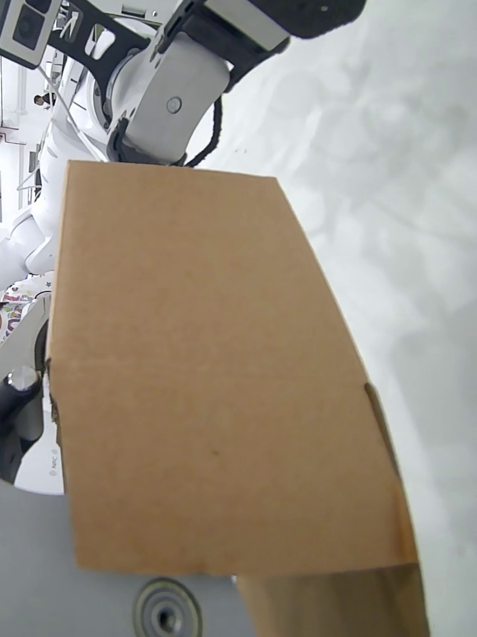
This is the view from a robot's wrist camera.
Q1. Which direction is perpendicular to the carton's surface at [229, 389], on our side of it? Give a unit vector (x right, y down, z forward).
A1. [0.49, -0.46, -0.74]

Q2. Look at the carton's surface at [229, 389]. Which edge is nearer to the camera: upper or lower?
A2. lower

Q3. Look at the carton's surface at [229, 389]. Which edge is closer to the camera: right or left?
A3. left

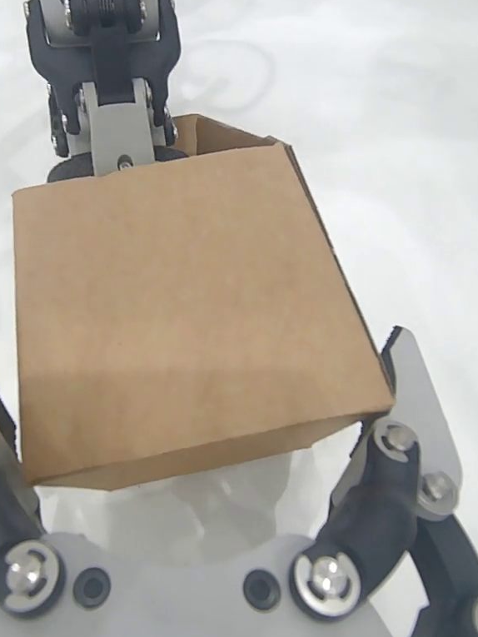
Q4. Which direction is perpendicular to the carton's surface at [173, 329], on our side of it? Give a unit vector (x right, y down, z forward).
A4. [0.07, -0.41, -0.91]

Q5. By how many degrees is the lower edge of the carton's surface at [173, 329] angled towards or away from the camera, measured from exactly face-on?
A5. towards by 23 deg

